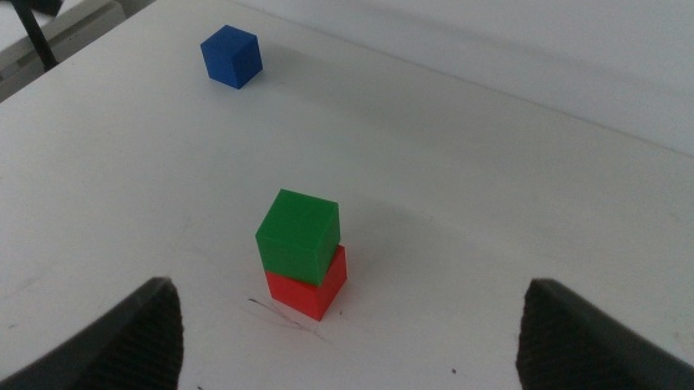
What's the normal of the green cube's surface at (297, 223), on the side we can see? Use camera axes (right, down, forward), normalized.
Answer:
[-0.05, -0.62, -0.78]
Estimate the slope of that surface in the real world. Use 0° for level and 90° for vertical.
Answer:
2 degrees
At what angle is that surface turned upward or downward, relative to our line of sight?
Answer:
up by 36 degrees
